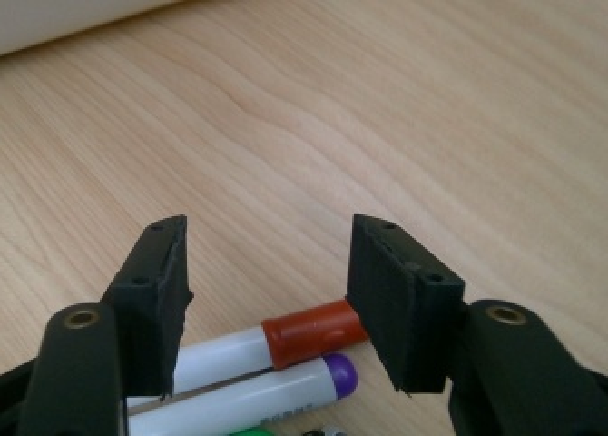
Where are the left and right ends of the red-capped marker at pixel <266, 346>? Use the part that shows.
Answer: <171, 374> and <360, 318>
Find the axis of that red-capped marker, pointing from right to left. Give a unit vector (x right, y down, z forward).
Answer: x=-0.94, y=0.26, z=-0.23
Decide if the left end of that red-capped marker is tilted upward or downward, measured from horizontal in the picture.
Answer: down
